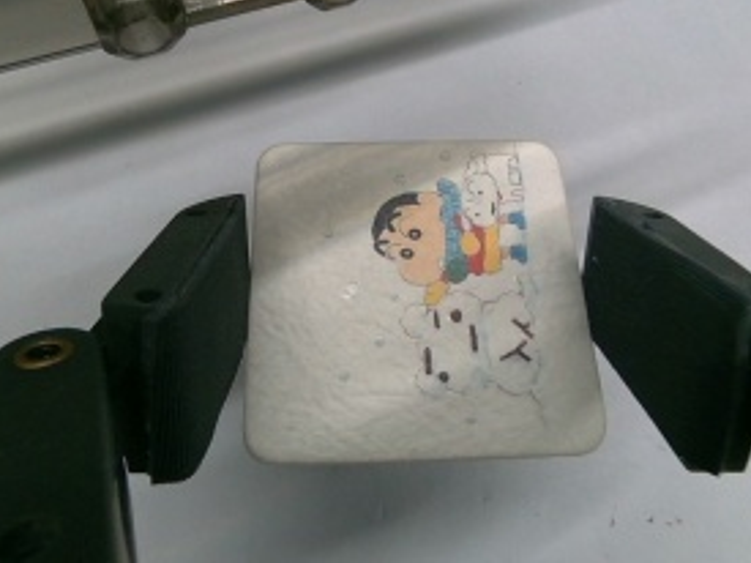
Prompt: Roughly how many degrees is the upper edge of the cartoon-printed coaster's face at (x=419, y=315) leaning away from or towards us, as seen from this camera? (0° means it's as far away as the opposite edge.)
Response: 13 degrees away from us

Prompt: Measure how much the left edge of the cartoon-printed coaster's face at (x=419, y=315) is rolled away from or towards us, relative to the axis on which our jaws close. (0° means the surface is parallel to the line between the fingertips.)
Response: 2 degrees towards us

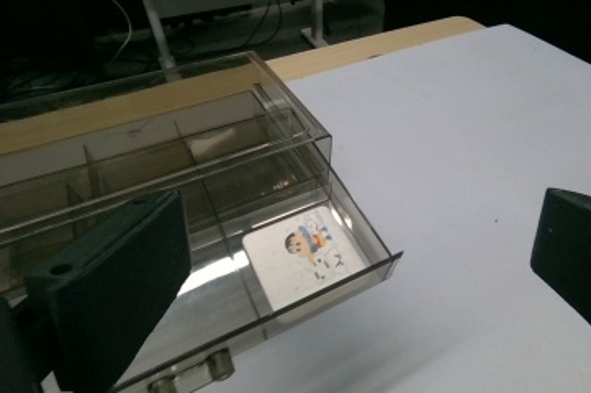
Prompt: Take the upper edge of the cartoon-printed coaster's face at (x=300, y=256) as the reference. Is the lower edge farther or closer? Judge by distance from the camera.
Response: Closer

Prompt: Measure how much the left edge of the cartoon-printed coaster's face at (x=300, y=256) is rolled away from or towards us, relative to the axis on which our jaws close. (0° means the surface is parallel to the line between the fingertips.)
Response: 4 degrees towards us

